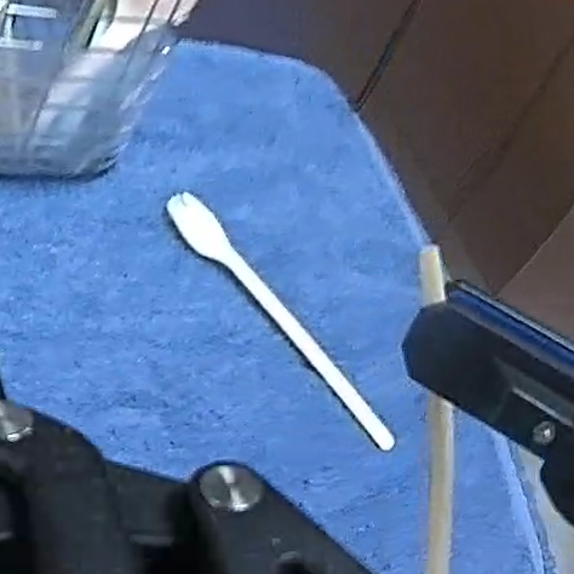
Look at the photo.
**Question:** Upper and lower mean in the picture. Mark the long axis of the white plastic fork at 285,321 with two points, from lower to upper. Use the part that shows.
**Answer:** 392,448 and 171,196

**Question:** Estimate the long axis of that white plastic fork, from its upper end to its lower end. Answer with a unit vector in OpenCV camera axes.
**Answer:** x=0.69, y=0.72, z=-0.06

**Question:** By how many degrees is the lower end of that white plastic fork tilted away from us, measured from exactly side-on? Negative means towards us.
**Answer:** -2

